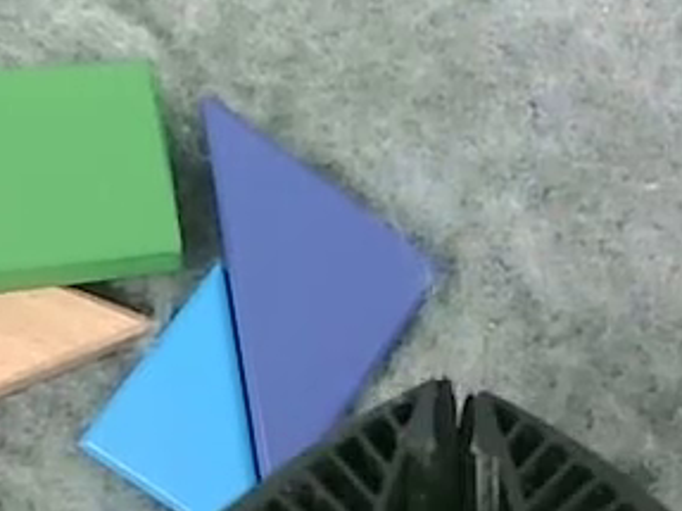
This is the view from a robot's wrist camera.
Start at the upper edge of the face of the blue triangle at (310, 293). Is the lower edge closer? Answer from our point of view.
Yes
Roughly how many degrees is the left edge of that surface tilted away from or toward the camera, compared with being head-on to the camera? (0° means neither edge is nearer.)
0 degrees
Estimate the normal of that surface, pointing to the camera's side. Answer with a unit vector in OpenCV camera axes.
[0.03, -0.24, -0.97]
